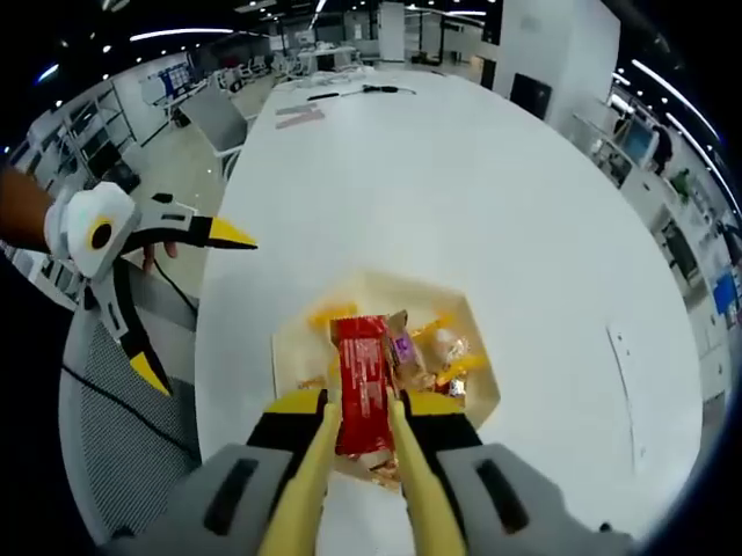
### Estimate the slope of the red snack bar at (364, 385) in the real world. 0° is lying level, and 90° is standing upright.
5°

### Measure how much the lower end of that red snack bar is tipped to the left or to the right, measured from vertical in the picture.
To the right by 5°

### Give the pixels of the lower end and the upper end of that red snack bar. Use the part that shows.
(370, 453) and (358, 316)

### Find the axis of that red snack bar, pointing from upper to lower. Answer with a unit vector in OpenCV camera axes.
[0.09, 0.89, -0.45]

